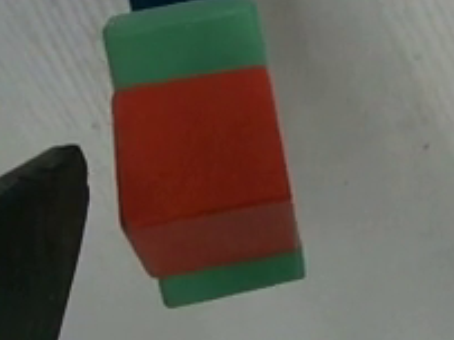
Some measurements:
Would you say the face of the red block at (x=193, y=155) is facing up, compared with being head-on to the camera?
Yes
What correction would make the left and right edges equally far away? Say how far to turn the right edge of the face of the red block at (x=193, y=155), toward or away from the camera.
Turn it away from the camera by 6°
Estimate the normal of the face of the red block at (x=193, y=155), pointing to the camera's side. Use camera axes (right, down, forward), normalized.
[-0.07, -0.15, -0.99]
